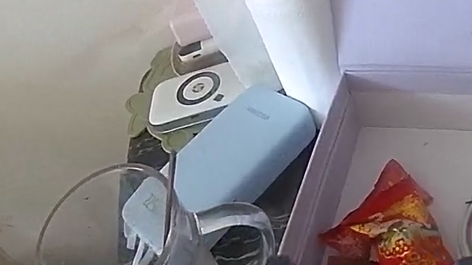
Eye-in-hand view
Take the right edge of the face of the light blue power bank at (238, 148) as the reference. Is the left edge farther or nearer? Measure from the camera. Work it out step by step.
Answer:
Normal (right, down, forward): (-0.34, -0.66, -0.67)
Result: farther
